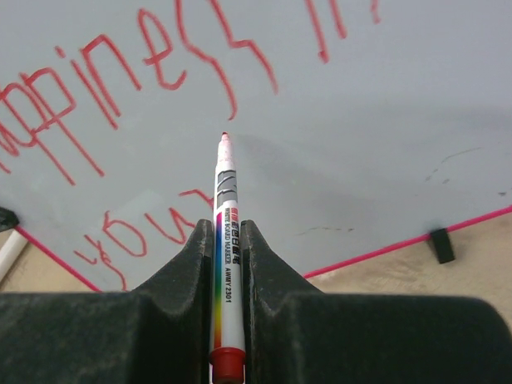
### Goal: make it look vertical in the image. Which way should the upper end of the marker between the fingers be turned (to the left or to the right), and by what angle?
turn it 1° right

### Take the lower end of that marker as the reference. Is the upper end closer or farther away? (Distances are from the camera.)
farther away

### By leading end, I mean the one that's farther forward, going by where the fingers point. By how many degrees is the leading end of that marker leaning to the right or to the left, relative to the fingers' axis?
1° left

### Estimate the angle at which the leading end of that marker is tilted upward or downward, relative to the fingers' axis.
15° down

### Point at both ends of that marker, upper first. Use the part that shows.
column 224, row 132 and column 228, row 383

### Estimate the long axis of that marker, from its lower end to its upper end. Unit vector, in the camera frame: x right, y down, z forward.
[-0.08, -0.52, 0.85]

